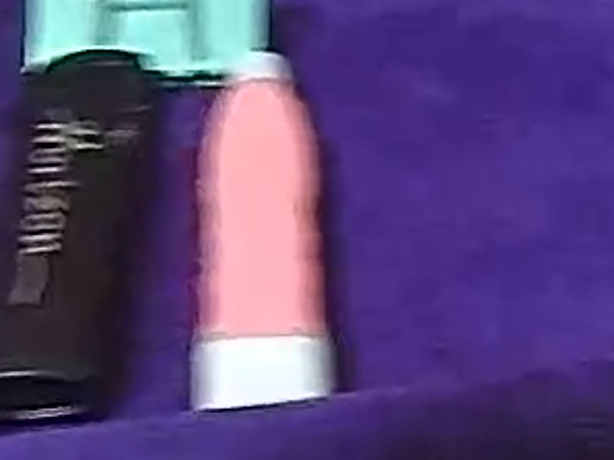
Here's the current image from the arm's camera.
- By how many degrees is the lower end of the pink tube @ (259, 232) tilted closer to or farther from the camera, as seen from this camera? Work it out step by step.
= Ends: lower (261, 408); upper (259, 56)
Axis, upper to lower (right, down, forward): x=0.03, y=0.64, z=-0.77
Result: 52° closer
